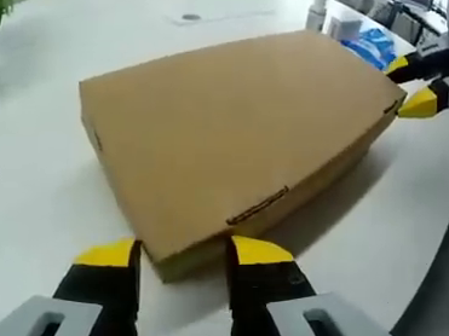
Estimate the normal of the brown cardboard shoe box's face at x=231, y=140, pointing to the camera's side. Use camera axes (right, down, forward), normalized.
[0.13, -0.58, -0.81]
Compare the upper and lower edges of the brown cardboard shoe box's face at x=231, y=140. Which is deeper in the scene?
The upper edge.
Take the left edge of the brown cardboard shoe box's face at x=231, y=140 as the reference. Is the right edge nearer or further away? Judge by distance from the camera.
Further away.
